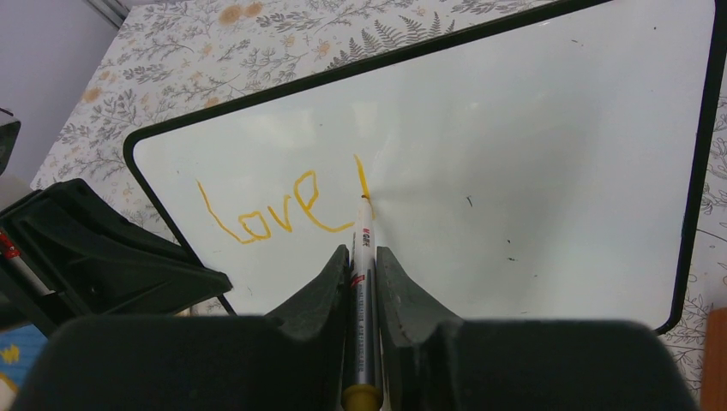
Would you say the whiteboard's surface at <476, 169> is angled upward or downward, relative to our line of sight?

down

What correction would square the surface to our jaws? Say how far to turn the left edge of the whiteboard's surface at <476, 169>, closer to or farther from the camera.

turn it closer to the camera by 7°

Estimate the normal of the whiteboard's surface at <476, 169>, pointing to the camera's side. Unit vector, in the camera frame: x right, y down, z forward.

(-0.13, 0.51, -0.85)

